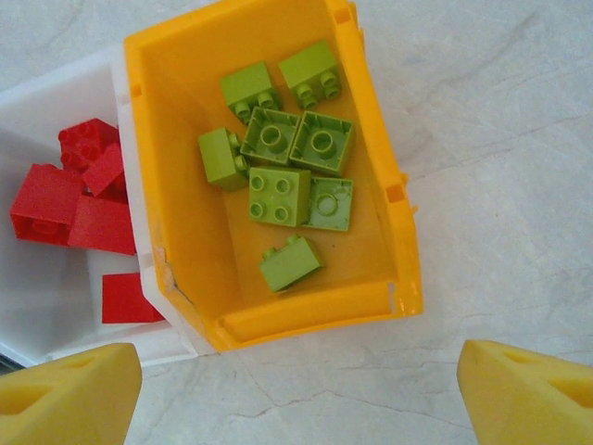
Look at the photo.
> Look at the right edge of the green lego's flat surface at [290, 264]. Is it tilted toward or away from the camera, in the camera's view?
toward the camera
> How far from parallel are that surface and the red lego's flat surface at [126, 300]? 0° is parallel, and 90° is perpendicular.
2°
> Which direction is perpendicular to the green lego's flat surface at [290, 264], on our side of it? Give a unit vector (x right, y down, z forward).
x=-0.21, y=-0.12, z=-0.97
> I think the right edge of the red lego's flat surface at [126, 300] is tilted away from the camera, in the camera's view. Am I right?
no
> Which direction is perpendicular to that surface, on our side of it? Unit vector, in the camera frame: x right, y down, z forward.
x=-0.23, y=-0.09, z=-0.97
